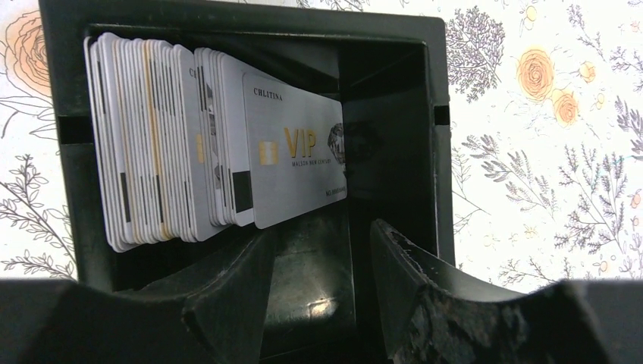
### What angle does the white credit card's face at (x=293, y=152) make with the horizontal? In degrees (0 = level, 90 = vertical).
44 degrees.

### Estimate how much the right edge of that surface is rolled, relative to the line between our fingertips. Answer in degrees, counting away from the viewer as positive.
64

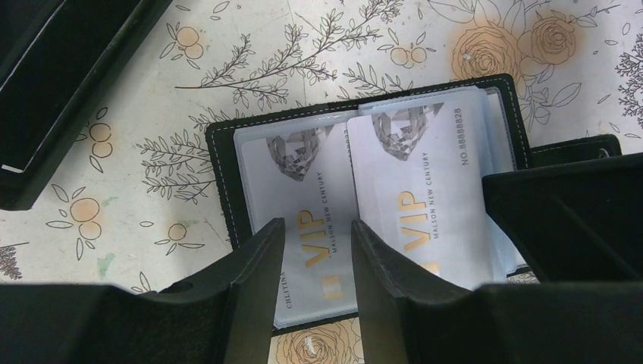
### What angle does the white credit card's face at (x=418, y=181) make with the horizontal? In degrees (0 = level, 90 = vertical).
7 degrees.

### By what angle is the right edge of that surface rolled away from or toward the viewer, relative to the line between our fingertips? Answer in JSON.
{"direction": "none", "degrees": 0}

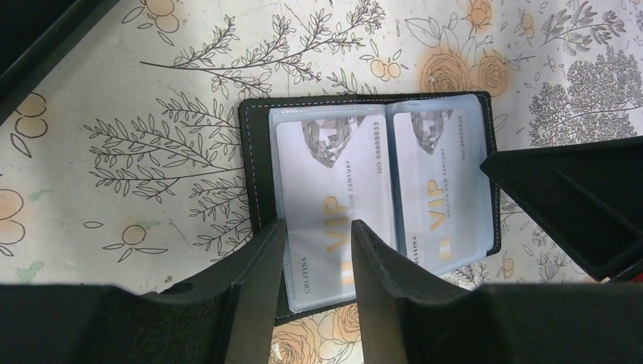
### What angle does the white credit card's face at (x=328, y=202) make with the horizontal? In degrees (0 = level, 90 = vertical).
8 degrees.

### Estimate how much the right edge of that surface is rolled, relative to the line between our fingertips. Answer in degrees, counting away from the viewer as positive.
18

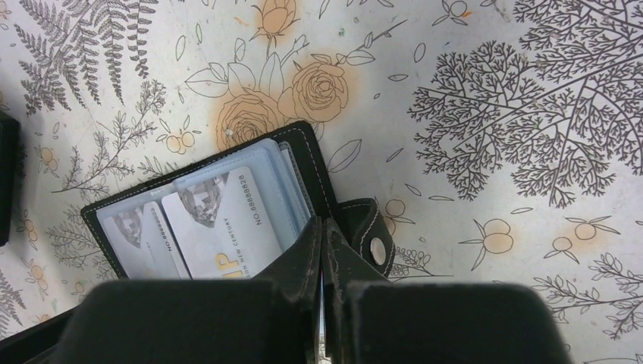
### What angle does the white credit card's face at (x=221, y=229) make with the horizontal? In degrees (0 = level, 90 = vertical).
4 degrees.

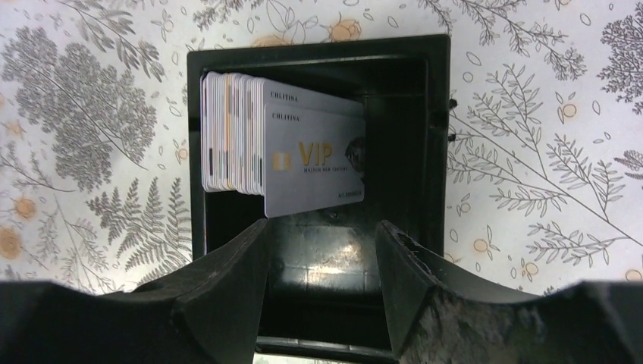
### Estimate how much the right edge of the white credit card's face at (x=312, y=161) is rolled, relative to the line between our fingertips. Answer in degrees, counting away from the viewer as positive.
52

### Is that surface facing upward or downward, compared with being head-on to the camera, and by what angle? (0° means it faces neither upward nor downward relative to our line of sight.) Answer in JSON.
{"direction": "down", "degrees": 1}

